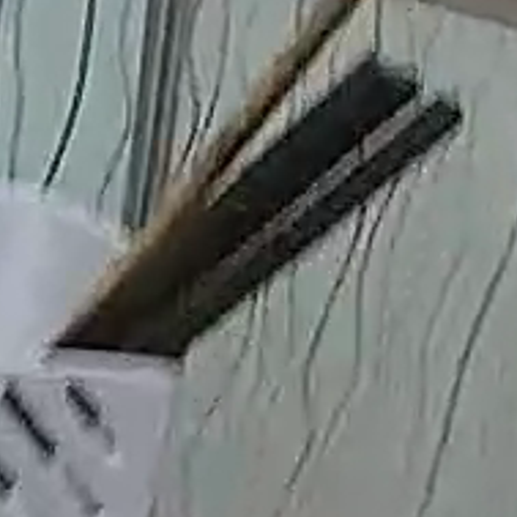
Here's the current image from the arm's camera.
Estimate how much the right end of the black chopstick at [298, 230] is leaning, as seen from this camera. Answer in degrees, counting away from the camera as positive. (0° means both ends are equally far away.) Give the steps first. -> Ends: right [458, 102]; left [136, 360]
Axis, left to right (right, down, forward): x=0.77, y=-0.62, z=-0.18
Result: -9
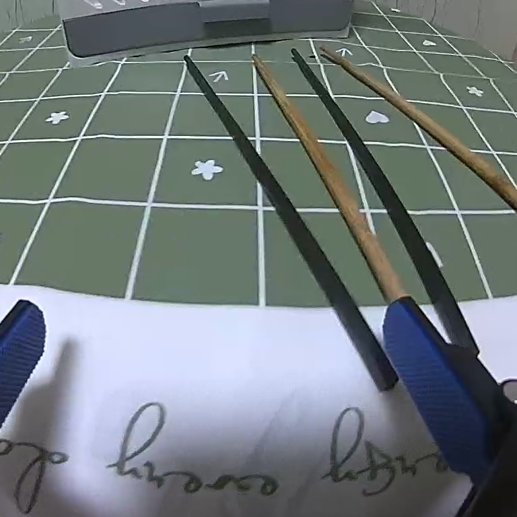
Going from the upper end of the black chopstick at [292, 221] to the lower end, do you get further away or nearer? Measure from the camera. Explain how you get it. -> Ends: lower [391, 388]; upper [185, 57]
Axis, upper to lower (right, down, forward): x=0.38, y=0.75, z=-0.55
Result: Nearer.
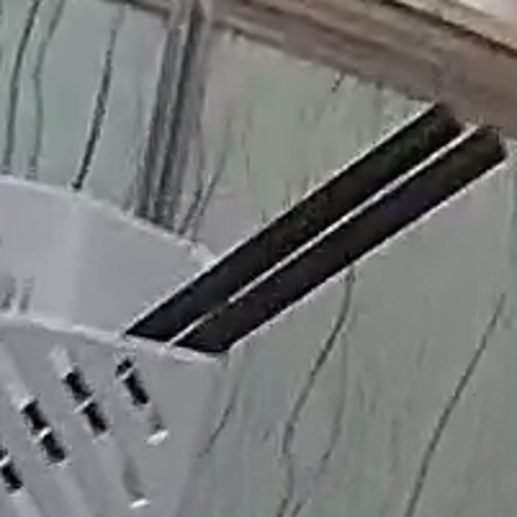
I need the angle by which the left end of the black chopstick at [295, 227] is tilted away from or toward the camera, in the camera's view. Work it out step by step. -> Ends: left [134, 342]; right [454, 115]
Axis, right to left (right, down, forward): x=-0.80, y=0.58, z=0.15
Result: Away by 7°.
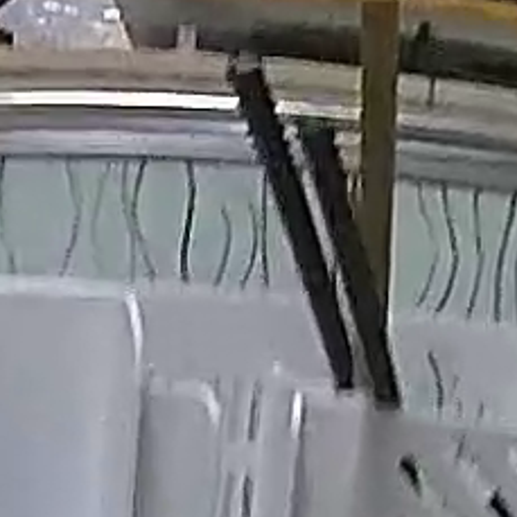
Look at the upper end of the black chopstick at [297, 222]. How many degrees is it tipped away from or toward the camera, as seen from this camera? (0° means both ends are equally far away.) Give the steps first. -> Ends: upper [238, 58]; lower [351, 390]
Axis, lower to upper (right, down, forward): x=-0.28, y=-0.94, z=-0.19
Result: Toward by 10°.
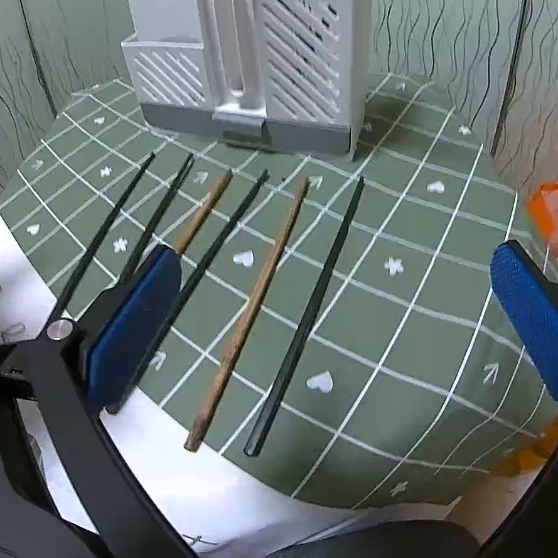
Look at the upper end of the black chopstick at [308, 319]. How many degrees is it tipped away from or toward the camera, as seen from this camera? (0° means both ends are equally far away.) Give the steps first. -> Ends: upper [363, 177]; lower [249, 456]
Axis, lower to upper (right, down, forward): x=0.39, y=-0.79, z=0.47
Result: Away by 29°.
